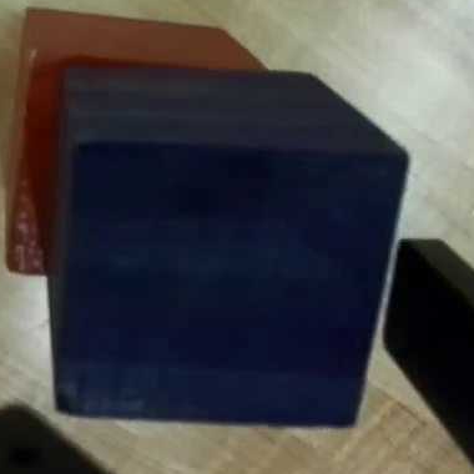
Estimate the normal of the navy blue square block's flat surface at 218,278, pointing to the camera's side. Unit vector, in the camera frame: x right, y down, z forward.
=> x=0.18, y=0.39, z=-0.90
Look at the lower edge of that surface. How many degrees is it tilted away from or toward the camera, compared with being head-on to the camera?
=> Away by 26 degrees.
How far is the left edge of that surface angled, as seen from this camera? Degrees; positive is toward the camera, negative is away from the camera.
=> 10
